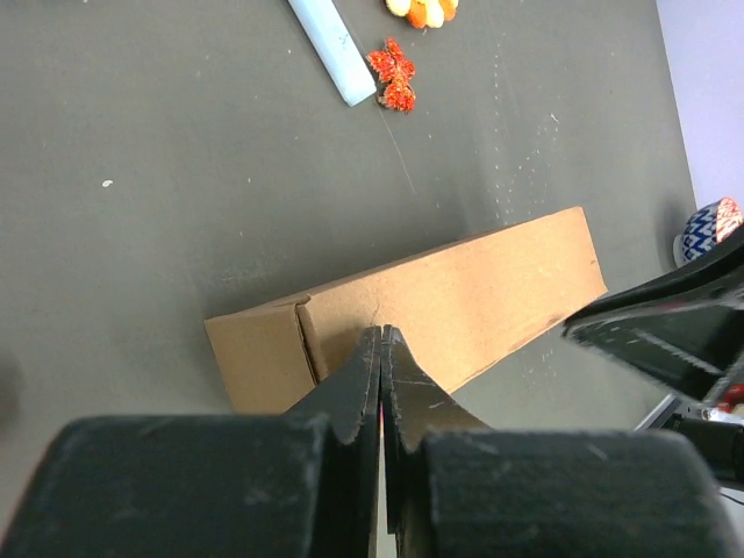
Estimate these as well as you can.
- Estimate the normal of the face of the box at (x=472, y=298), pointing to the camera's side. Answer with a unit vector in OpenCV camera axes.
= (0.58, -0.14, -0.80)
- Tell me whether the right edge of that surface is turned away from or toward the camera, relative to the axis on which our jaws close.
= Away from the camera
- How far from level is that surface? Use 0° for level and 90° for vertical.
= 3°
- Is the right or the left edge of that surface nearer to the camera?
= The left edge
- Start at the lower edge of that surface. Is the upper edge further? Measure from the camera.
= Yes
